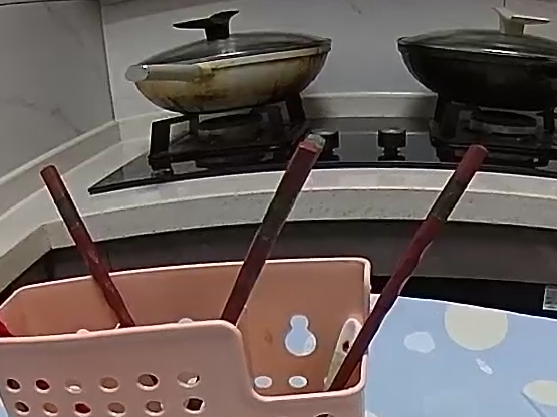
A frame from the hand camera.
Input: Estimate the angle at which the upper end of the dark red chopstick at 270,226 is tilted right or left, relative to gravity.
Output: 26 degrees right.
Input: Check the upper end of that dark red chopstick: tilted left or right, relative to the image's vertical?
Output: Right.
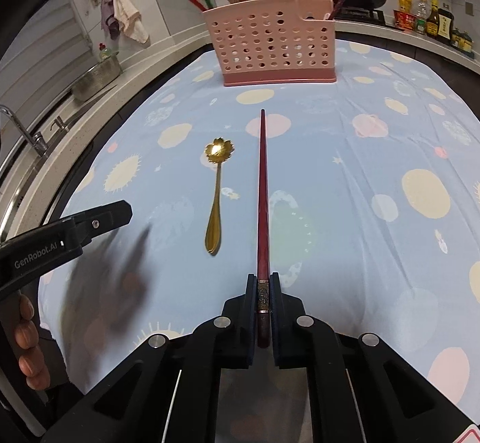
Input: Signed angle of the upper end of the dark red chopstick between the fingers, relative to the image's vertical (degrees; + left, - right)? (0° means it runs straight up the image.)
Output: 0
